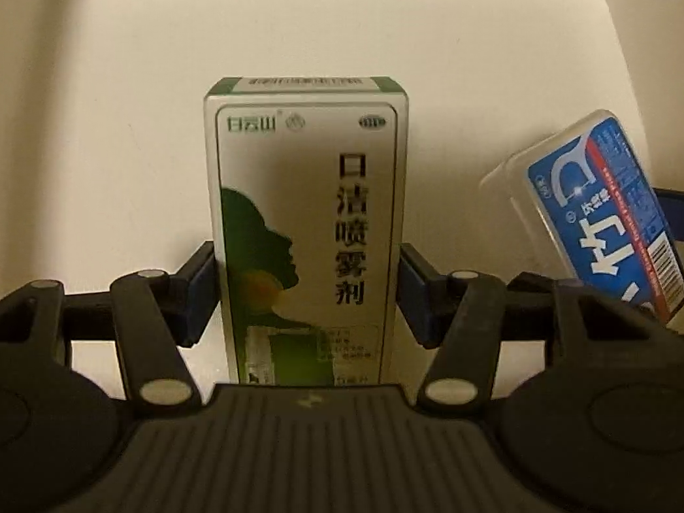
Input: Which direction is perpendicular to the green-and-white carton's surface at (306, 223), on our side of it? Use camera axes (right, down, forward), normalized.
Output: [0.07, 0.40, -0.91]
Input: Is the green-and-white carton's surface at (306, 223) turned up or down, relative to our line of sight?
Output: Down
